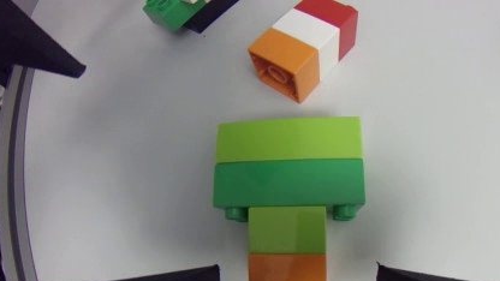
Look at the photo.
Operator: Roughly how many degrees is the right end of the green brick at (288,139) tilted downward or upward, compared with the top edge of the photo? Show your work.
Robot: Ends: right (361,138); left (215,143)
Result: Up by 2 degrees
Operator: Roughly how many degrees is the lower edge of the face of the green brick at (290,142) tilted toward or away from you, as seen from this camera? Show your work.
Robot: Normal (right, down, forward): (-0.26, -0.34, -0.90)
Result: Toward by 20 degrees
